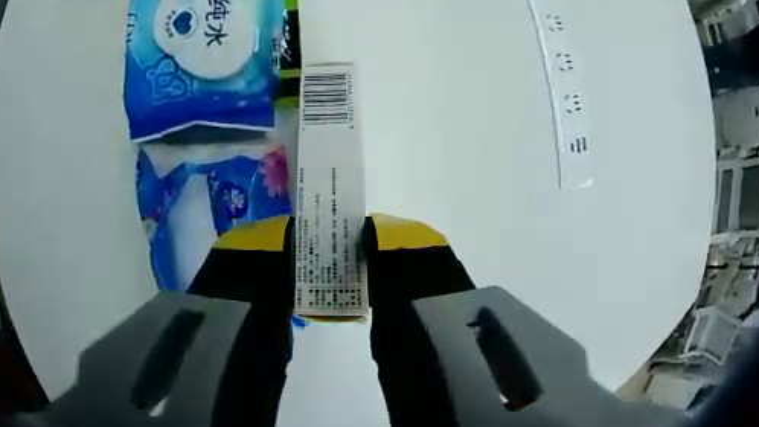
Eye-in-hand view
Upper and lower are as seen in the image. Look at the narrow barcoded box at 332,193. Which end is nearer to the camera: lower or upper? lower
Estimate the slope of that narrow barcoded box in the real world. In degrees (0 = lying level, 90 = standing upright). 17 degrees
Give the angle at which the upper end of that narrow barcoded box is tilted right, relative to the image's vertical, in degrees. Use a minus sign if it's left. 2
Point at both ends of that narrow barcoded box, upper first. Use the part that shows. 336,63 and 328,321
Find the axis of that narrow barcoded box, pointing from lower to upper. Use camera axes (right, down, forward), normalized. x=-0.02, y=-0.99, z=0.14
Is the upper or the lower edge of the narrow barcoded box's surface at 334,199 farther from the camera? upper
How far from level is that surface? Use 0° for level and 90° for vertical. 18 degrees
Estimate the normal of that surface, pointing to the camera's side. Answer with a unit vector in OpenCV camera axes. x=0.15, y=-0.14, z=-0.98
